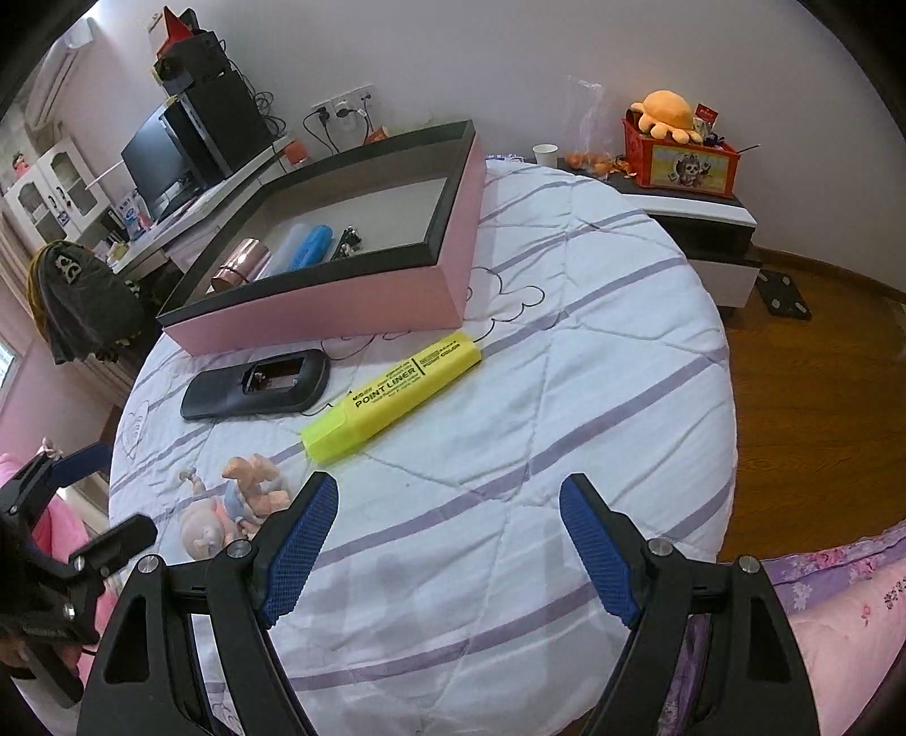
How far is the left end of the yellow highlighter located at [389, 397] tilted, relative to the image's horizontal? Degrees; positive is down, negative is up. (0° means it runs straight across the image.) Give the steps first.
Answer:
Ends: left [307, 456]; right [473, 340]
Result: 35
